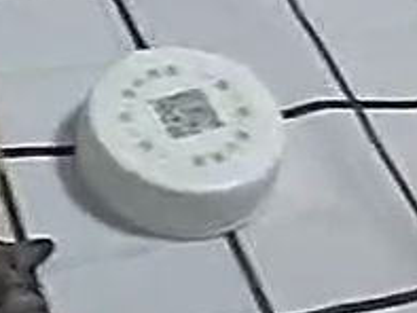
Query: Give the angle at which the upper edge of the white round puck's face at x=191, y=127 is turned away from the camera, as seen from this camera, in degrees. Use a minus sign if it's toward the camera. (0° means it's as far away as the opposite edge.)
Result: 43
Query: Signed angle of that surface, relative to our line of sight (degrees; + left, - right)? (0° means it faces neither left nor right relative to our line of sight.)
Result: -12
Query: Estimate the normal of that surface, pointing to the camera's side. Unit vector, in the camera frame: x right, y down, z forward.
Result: x=0.17, y=-0.66, z=-0.74
